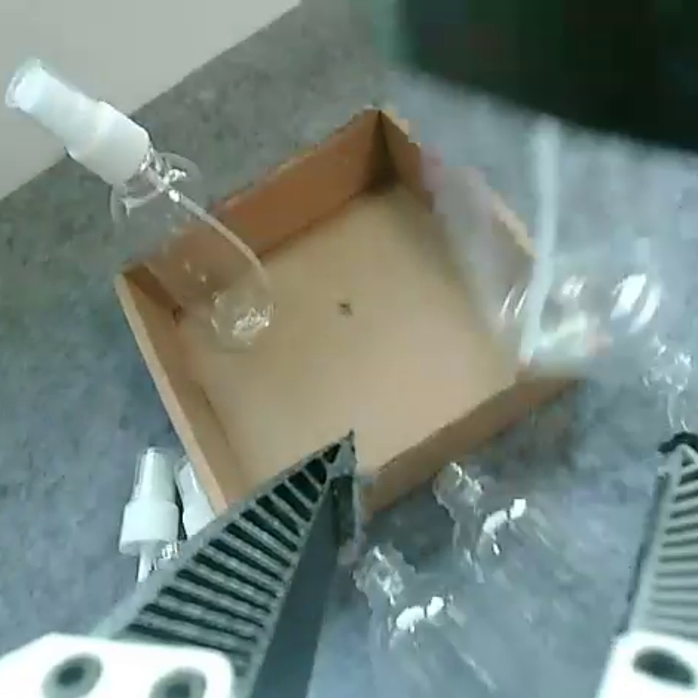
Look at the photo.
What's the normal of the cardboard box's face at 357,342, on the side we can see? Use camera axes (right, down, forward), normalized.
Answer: (-0.27, -0.48, -0.84)
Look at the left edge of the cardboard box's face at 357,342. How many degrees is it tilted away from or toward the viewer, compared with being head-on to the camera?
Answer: 17° away from the viewer
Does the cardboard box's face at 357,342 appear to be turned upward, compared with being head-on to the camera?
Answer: yes
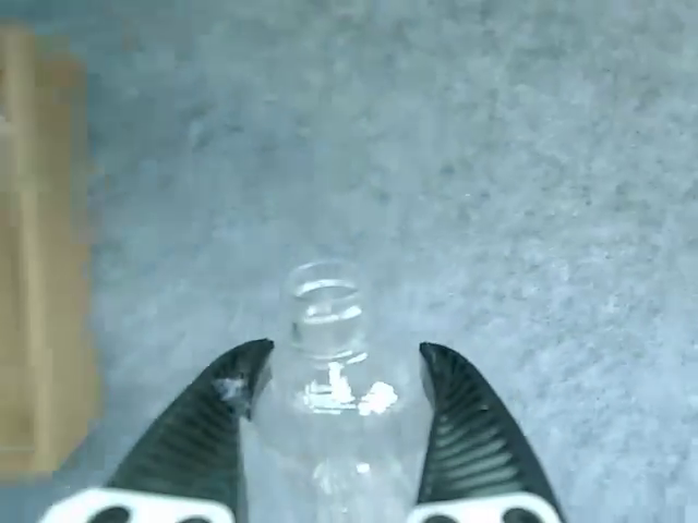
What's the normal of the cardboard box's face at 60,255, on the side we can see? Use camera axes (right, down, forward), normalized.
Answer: (1.00, 0.02, 0.09)
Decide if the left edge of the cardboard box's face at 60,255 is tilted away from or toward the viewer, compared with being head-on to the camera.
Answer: toward the viewer
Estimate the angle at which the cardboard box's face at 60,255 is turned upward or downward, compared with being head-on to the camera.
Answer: 3° downward
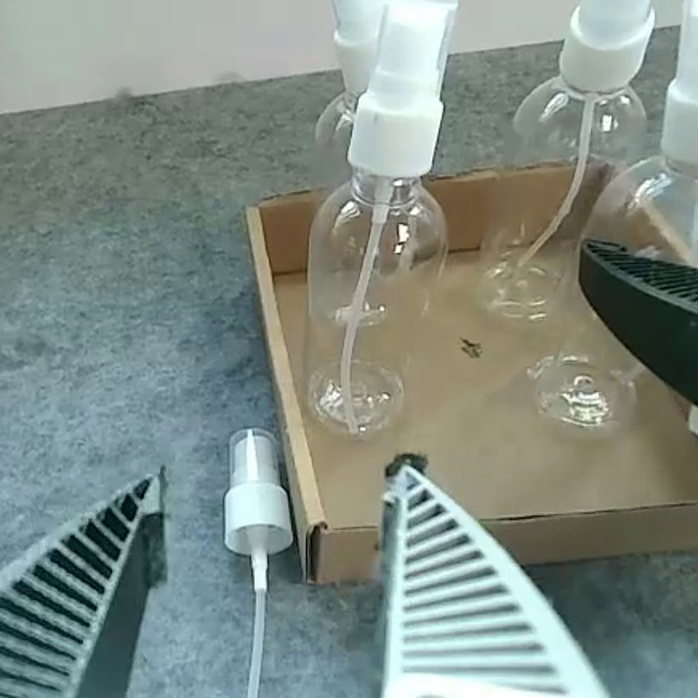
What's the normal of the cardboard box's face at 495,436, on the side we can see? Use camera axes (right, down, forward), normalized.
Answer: (0.06, -0.65, -0.76)
